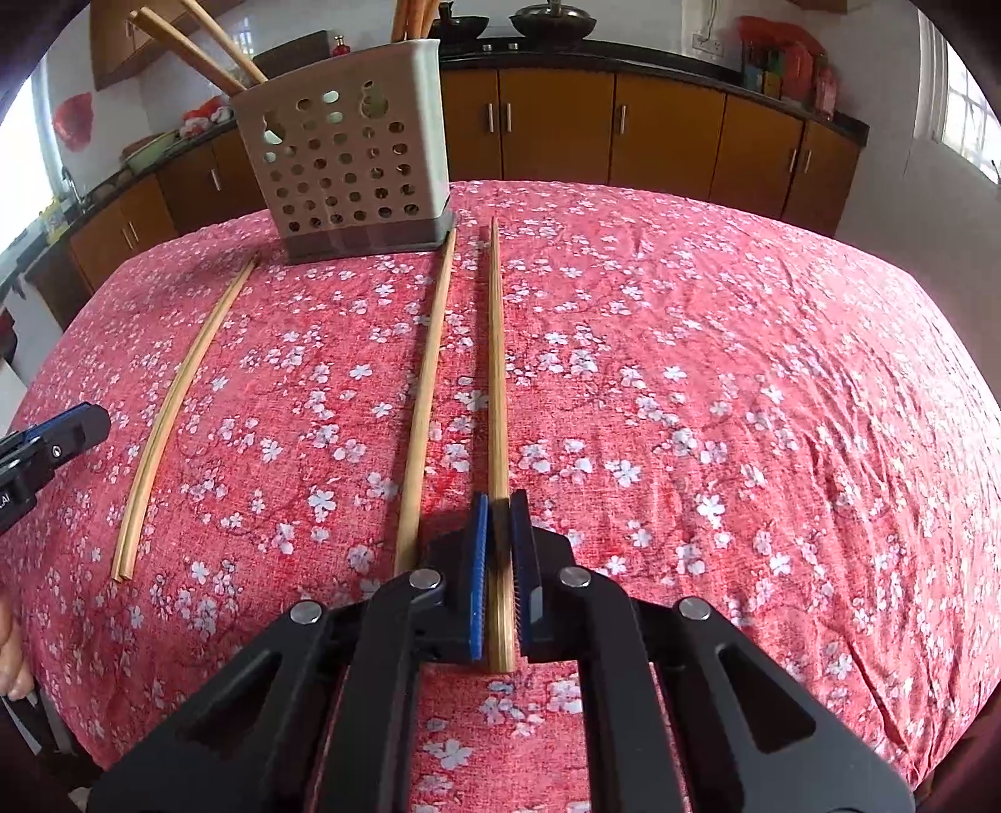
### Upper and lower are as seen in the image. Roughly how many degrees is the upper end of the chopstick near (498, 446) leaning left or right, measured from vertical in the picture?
1 degree left

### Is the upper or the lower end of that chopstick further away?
the upper end

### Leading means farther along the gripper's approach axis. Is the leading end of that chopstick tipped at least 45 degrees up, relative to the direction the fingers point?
no

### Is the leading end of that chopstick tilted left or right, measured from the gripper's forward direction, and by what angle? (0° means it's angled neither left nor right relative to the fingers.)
1 degree left

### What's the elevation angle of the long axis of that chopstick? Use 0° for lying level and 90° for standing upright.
1 degree

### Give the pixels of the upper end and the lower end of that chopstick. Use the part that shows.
(494, 217) and (503, 672)

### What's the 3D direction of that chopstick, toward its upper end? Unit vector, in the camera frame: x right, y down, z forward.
[-0.02, -0.77, 0.63]

